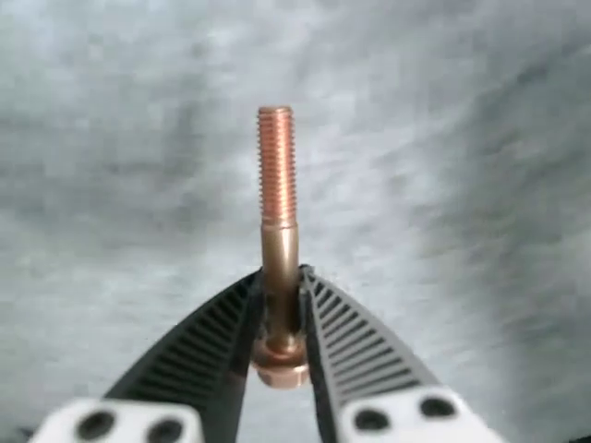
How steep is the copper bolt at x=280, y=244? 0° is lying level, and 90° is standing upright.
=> 16 deg
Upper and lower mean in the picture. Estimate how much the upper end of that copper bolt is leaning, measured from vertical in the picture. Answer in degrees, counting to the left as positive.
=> 1
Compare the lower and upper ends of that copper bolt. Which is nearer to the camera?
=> Upper
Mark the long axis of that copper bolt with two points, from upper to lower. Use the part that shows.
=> x=276, y=106 and x=283, y=387
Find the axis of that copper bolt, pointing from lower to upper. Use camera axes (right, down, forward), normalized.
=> x=-0.02, y=-0.98, z=-0.18
